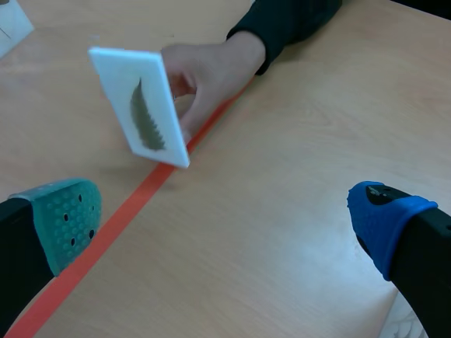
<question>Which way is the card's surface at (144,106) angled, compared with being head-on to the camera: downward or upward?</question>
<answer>Down.</answer>
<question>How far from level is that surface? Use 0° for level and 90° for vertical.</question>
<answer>76 degrees.</answer>
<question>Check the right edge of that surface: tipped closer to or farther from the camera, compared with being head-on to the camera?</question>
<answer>Closer.</answer>
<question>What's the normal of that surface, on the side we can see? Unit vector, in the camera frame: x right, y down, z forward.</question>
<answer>[-0.38, 0.66, -0.64]</answer>
